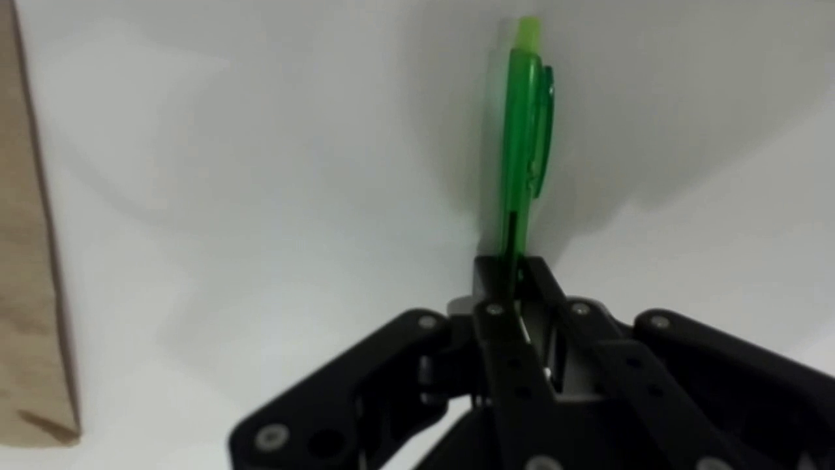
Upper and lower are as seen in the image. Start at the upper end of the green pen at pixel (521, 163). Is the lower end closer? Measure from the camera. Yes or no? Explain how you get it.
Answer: Ends: lower (507, 295); upper (537, 17)
Axis, upper to lower (right, down, forward): x=-0.02, y=0.91, z=0.41
Result: no
